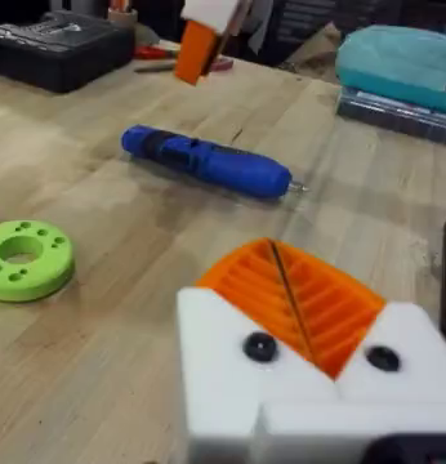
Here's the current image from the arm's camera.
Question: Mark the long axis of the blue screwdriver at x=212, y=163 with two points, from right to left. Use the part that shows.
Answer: x=304, y=190 and x=122, y=135

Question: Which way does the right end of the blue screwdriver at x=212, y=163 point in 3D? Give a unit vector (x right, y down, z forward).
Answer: [0.92, 0.33, -0.19]

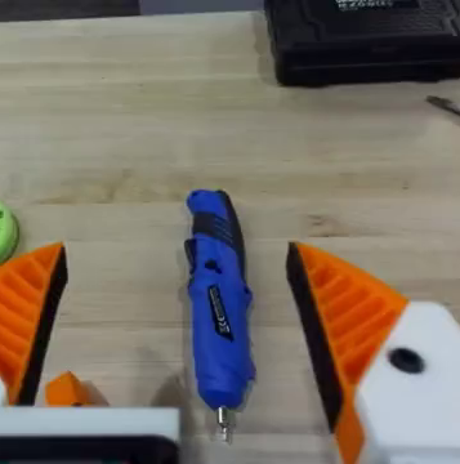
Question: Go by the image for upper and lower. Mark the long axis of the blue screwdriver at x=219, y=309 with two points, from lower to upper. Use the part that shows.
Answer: x=225, y=441 and x=213, y=189

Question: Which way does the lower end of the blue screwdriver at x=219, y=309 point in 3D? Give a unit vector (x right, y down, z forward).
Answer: [0.05, 0.86, -0.51]

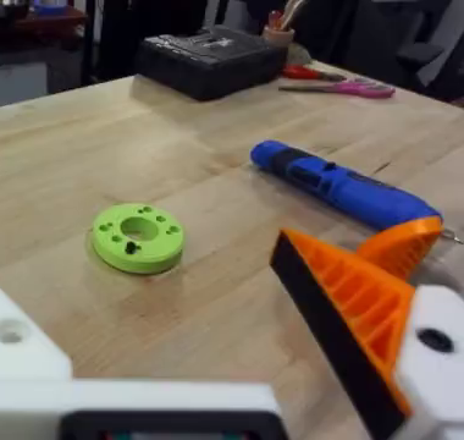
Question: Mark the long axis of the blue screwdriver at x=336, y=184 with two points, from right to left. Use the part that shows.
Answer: x=433, y=229 and x=254, y=147

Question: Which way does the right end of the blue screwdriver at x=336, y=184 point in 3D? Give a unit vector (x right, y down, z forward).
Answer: [0.76, 0.49, -0.42]

